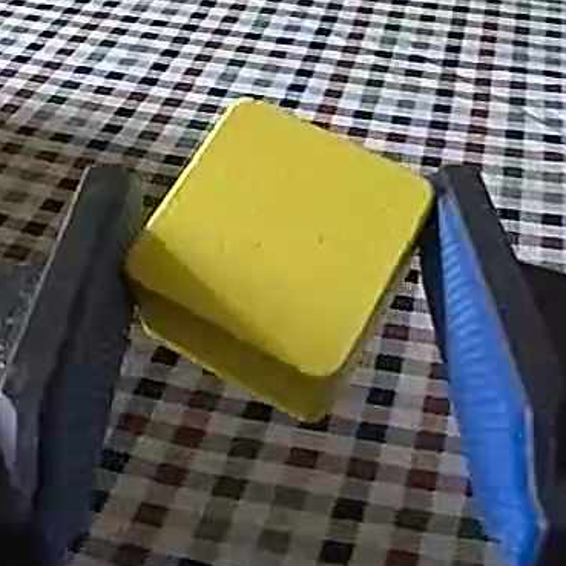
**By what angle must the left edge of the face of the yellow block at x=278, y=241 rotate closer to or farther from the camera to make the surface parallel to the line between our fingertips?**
turn it farther from the camera by 1°

